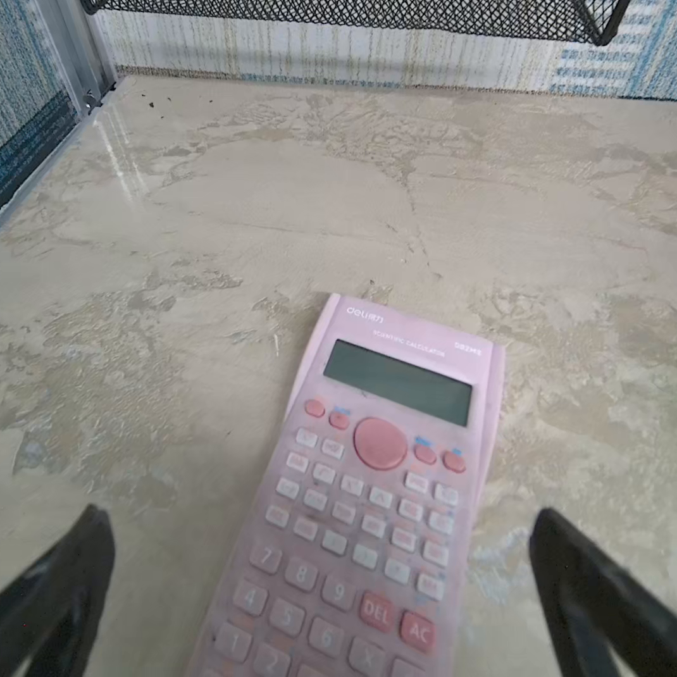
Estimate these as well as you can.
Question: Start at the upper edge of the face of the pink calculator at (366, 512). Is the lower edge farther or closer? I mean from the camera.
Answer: Closer.

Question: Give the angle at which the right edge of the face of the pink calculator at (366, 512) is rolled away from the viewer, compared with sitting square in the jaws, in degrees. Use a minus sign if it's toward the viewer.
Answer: 0

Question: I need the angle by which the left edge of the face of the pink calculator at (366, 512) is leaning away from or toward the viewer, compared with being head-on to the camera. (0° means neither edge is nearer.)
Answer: 6 degrees toward.

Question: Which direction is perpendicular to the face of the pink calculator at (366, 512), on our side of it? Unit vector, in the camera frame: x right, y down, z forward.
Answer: x=0.04, y=-0.53, z=-0.85

